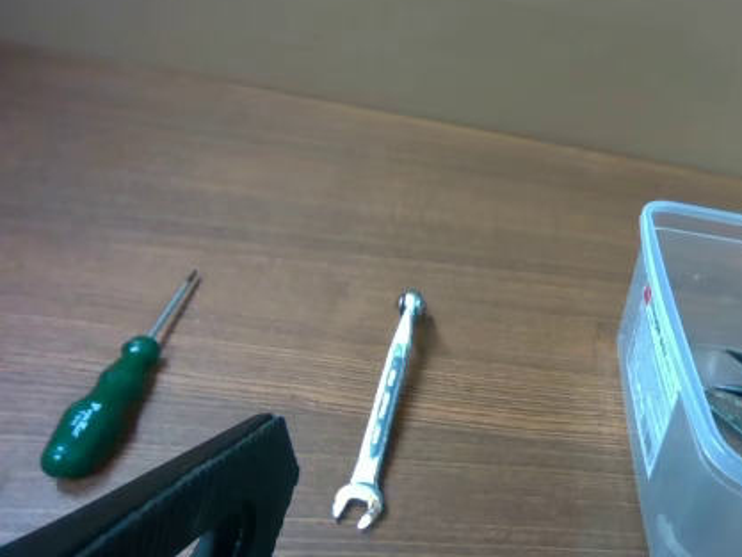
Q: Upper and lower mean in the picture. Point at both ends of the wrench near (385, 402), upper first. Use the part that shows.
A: (415, 290) and (352, 528)
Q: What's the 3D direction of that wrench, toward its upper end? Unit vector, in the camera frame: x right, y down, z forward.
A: [0.23, -0.67, 0.71]
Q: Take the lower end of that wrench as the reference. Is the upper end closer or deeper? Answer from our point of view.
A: Deeper
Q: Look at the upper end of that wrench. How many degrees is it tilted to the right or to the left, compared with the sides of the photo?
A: To the right by 15°
